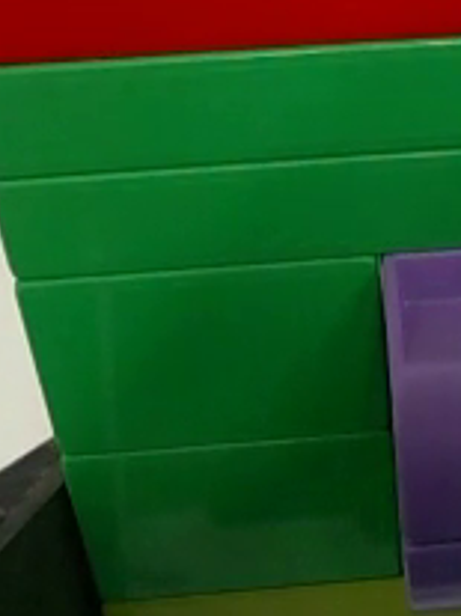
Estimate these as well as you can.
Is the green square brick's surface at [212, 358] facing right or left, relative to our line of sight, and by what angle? left by 6 degrees
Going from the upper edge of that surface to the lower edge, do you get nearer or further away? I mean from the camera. further away
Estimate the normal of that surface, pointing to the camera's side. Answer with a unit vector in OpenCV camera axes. x=-0.08, y=0.51, z=-0.86
